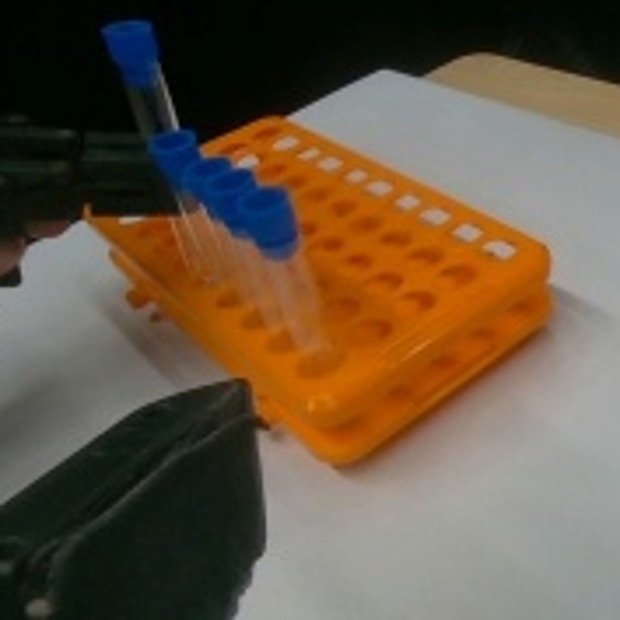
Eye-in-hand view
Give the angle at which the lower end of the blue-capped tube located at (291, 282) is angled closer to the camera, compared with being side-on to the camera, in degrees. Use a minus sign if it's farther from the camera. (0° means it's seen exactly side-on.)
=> -42
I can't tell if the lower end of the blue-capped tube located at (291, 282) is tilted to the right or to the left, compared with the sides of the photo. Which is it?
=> Right.
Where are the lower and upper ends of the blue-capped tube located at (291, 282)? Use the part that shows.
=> (321, 373) and (259, 187)
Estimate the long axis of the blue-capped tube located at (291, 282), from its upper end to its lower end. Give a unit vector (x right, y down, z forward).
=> [0.21, 0.69, 0.69]
